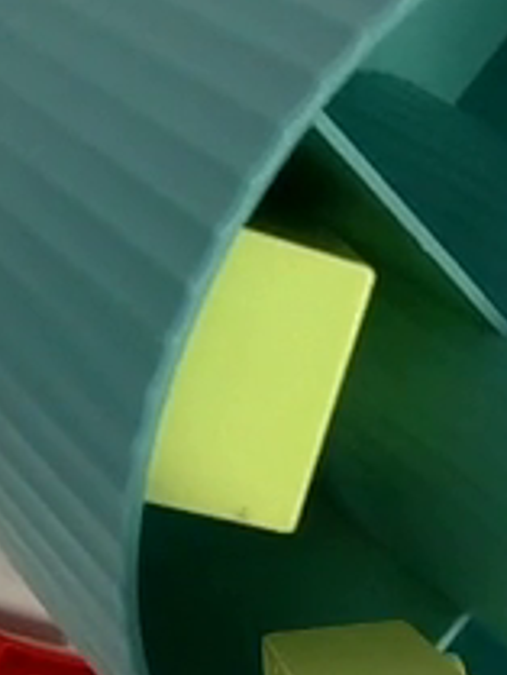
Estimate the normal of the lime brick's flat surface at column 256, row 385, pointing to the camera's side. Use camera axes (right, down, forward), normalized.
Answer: [0.29, 0.20, -0.94]
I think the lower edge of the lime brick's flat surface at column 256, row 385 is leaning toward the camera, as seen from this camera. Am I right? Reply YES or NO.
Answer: NO
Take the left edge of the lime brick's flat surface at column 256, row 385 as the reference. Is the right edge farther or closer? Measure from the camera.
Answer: Farther.
